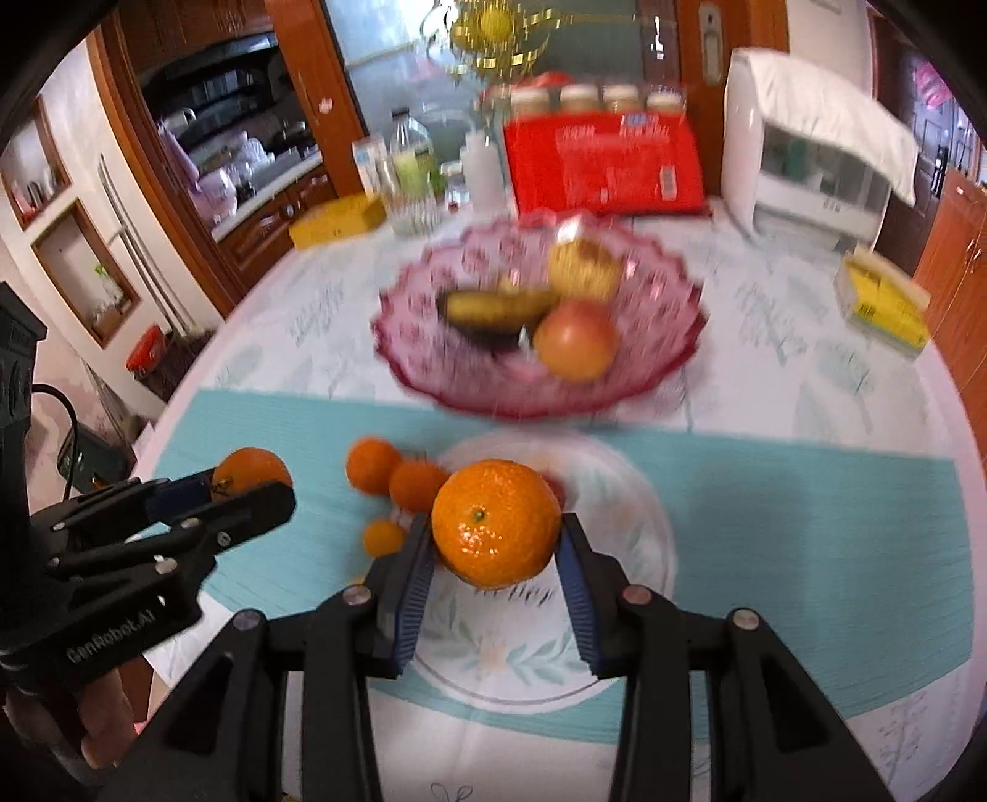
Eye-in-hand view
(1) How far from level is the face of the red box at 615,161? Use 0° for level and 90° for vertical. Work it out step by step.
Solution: Normal (right, down, forward): x=-0.01, y=0.52, z=-0.85
Up: x=-0.17, y=-0.60, z=-0.78
Result: 69 deg
